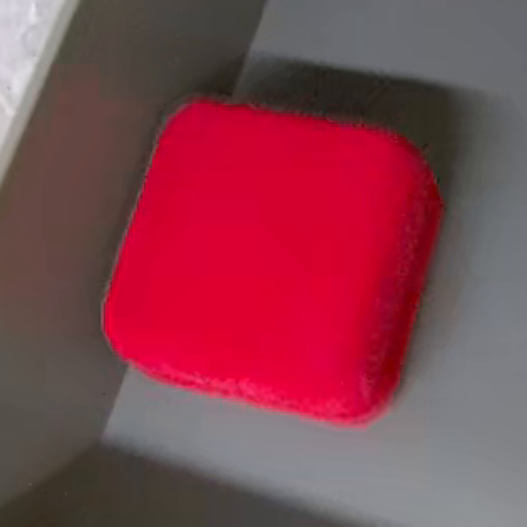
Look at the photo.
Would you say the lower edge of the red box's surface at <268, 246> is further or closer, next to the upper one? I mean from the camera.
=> Closer.
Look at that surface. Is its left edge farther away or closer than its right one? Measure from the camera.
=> Farther away.
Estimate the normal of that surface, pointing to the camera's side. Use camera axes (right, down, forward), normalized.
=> [-0.37, -0.28, -0.88]
